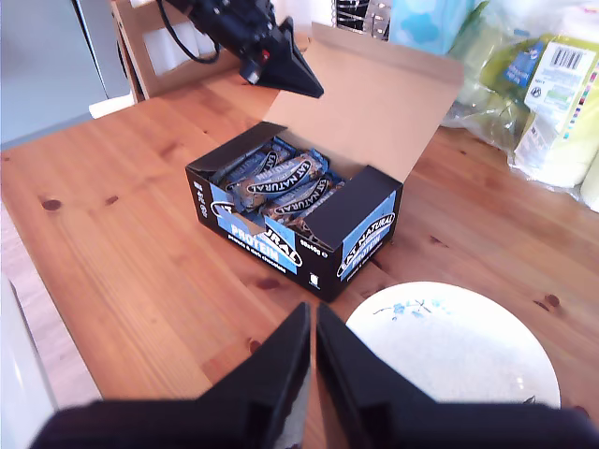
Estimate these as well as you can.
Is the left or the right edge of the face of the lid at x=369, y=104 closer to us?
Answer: the right edge
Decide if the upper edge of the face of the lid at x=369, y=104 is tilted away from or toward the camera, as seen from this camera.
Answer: away from the camera
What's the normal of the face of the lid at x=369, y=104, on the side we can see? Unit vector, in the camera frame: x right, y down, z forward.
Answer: x=-0.39, y=-0.28, z=-0.88
